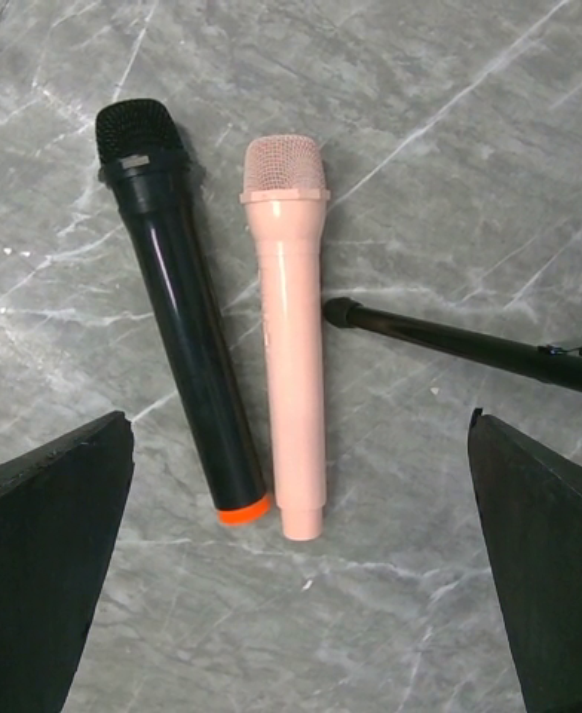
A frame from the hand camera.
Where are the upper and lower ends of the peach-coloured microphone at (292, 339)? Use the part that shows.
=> (283, 135) and (302, 540)
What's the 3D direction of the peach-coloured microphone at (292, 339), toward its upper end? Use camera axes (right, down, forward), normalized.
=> (-0.05, -0.97, -0.24)
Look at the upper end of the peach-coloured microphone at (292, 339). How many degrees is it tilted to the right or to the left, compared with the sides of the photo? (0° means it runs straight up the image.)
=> to the left by 3°
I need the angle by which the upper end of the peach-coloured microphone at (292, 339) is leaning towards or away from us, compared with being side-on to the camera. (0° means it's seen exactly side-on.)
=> towards us by 13°
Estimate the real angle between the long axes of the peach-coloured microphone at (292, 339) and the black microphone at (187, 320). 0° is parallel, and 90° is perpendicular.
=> 12°
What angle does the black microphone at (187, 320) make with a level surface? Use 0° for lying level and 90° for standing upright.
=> 4°
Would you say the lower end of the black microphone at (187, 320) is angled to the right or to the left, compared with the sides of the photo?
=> to the right
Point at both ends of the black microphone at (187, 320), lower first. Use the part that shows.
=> (248, 522) and (121, 101)
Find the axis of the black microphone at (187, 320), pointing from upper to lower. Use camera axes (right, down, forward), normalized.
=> (0.25, 0.94, 0.22)
